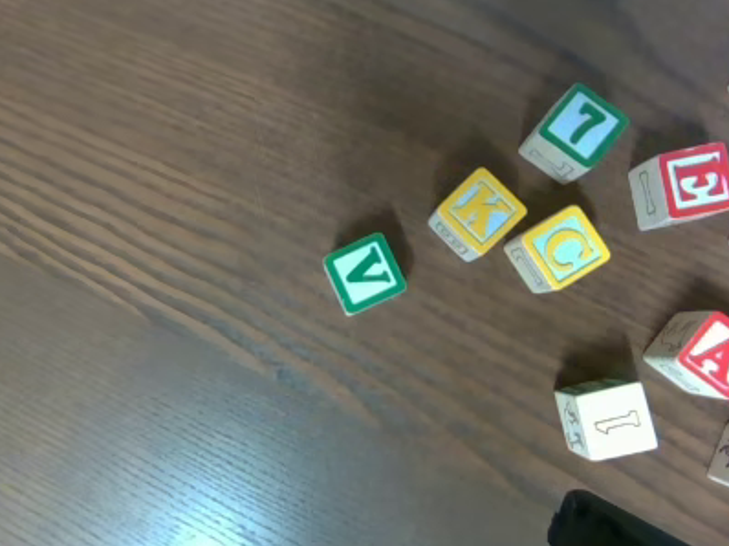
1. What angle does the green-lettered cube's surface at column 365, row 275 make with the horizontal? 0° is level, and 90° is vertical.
1°
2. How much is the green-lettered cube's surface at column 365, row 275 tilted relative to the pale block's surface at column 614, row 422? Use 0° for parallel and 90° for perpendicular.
1°
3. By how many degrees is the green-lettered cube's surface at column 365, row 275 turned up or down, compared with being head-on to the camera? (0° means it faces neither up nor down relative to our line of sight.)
up by 5°
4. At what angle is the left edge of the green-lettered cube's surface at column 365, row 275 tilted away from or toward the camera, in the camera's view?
toward the camera by 3°
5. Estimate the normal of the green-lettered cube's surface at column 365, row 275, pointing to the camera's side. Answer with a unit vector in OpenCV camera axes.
x=0.05, y=-0.08, z=-1.00
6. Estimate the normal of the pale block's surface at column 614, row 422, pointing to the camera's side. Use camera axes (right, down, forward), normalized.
x=0.02, y=-0.08, z=-1.00
